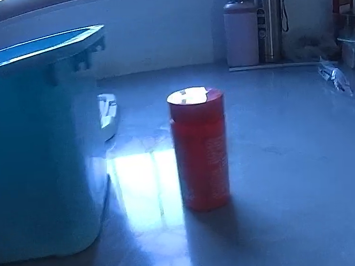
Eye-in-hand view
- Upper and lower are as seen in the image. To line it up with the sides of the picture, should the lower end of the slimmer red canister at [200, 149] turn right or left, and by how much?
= Turn it 8 deg left
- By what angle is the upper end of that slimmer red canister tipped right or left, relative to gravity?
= 1 deg left
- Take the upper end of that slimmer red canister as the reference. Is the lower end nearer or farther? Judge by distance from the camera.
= Farther
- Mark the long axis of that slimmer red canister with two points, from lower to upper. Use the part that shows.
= [208, 210] and [191, 88]
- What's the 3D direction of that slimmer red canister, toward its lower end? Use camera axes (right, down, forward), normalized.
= x=0.16, y=0.92, z=0.37
